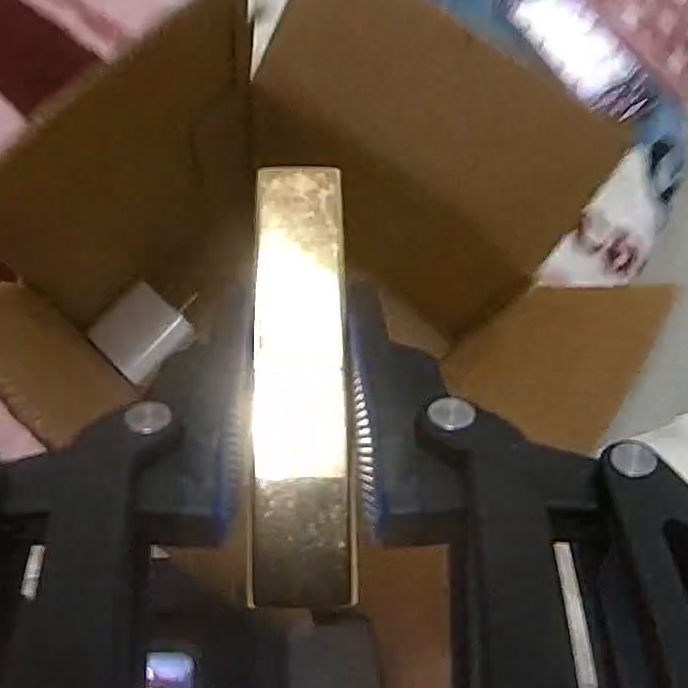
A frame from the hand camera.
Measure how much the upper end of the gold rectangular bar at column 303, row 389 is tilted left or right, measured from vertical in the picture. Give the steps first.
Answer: Ends: upper column 300, row 167; lower column 305, row 608
Result: Left by 1 degree
